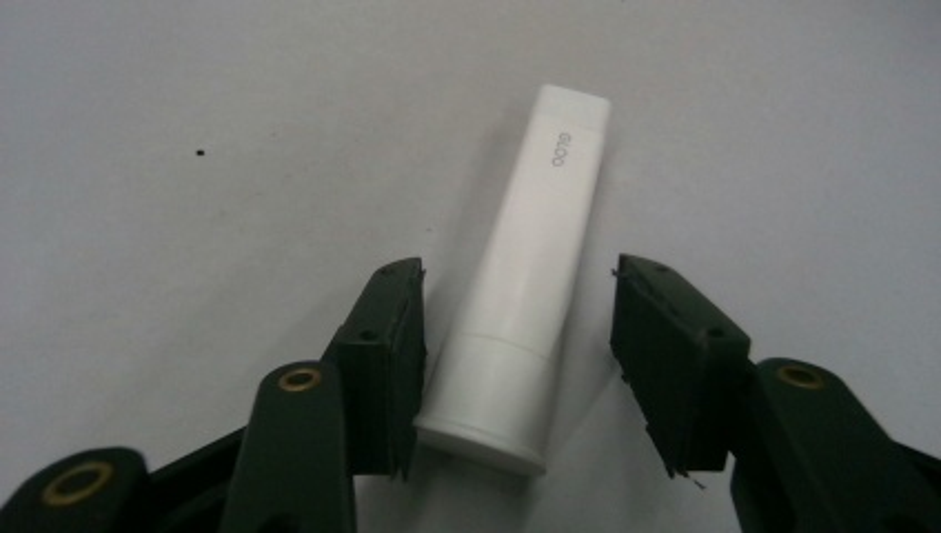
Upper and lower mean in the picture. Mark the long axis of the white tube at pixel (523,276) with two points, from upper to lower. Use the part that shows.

(580,93) and (466,457)

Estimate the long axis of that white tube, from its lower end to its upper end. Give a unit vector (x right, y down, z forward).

[0.31, -0.83, 0.46]

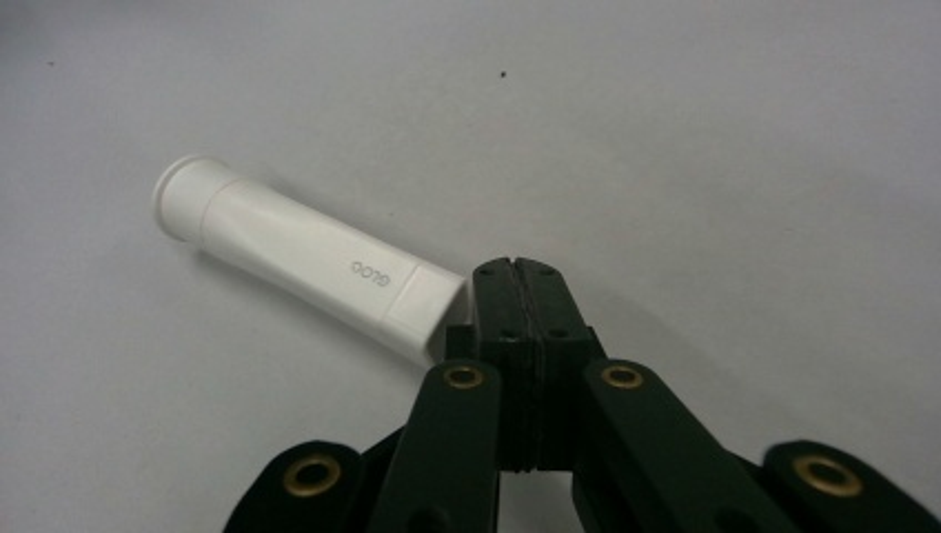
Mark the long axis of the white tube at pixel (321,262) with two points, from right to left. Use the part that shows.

(460,331) and (159,181)

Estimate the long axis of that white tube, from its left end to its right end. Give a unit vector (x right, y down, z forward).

[0.87, 0.39, -0.30]

